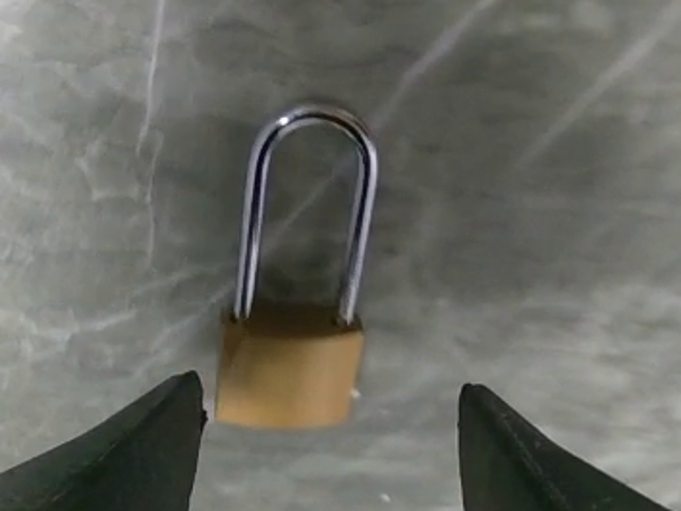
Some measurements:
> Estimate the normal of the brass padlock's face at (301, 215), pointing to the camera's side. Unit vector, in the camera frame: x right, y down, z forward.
(0.14, 0.58, -0.81)
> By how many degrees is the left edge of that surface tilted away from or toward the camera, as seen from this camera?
toward by 7 deg
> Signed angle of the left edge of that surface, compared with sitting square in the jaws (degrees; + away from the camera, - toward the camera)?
-10
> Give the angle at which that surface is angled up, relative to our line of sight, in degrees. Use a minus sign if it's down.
-32
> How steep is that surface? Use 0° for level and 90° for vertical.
0 deg
